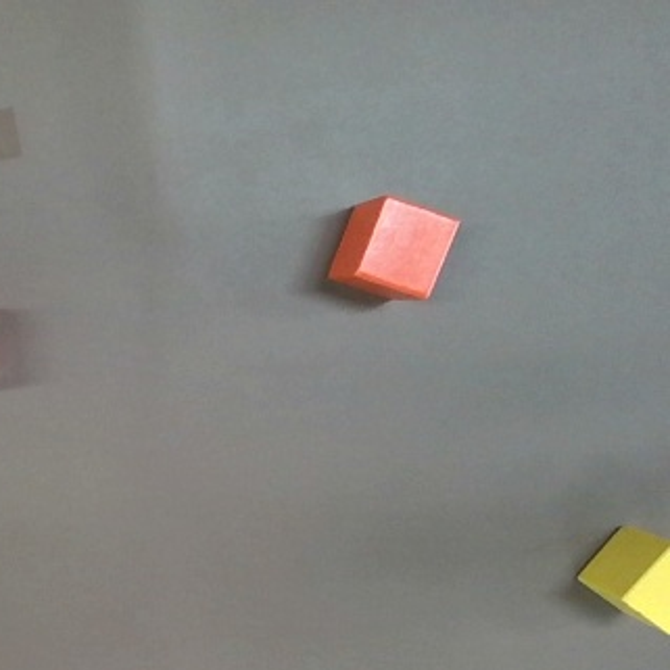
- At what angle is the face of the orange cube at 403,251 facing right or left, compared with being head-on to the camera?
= right by 28 degrees
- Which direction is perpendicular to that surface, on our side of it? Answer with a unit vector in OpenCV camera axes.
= x=0.41, y=0.01, z=-0.91
